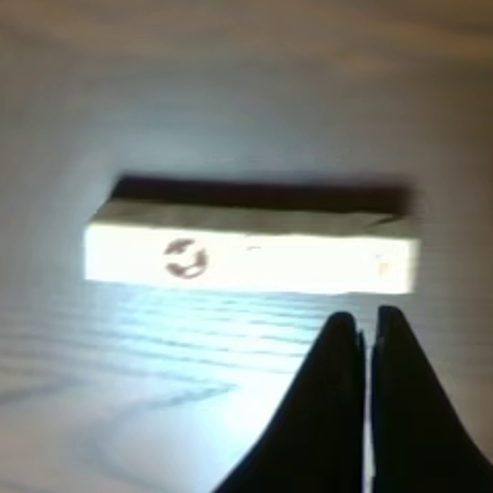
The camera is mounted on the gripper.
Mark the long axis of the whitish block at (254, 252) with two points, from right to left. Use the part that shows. (415, 259) and (84, 243)
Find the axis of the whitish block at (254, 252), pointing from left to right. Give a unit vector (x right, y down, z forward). x=0.99, y=0.06, z=-0.09
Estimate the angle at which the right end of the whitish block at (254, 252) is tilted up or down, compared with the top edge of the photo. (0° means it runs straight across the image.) 3° down
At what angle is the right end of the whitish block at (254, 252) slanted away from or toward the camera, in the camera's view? 5° toward
